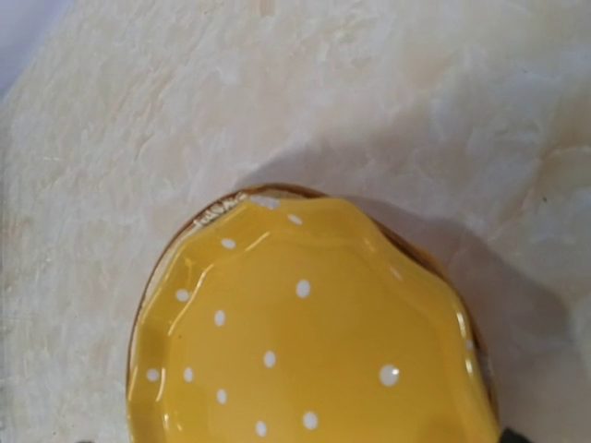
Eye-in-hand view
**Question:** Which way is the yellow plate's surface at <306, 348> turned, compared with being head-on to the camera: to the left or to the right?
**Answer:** To the left

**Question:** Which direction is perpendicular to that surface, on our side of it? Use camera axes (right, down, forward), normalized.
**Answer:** x=-0.66, y=-0.15, z=-0.73

